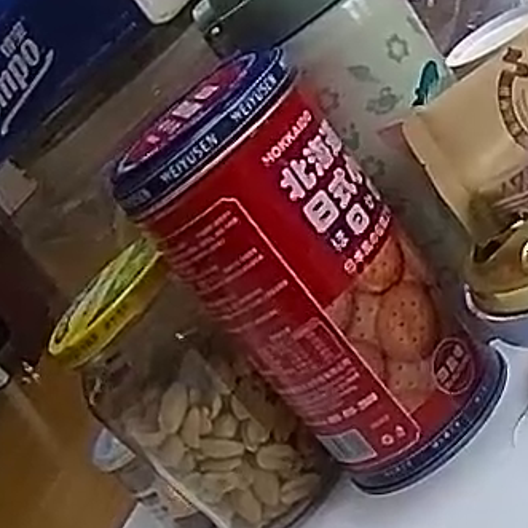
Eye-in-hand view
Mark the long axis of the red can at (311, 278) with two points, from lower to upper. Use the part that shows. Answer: (453, 453) and (176, 100)
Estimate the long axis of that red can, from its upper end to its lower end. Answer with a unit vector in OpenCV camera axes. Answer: [0.62, 0.73, 0.28]
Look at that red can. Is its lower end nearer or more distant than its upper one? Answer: more distant
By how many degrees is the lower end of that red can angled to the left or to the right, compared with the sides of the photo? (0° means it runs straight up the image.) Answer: right by 38 degrees
